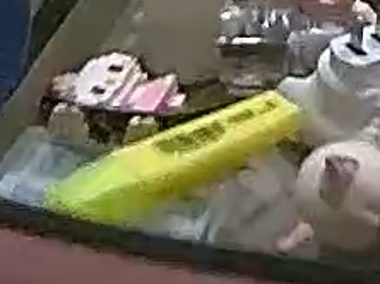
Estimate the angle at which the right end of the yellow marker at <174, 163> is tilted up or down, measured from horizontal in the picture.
22° up.
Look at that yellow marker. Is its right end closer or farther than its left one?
Farther.
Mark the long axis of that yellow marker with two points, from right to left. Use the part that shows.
<299, 109> and <48, 212>
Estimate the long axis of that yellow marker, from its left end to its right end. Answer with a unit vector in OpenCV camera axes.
(0.82, -0.36, 0.45)
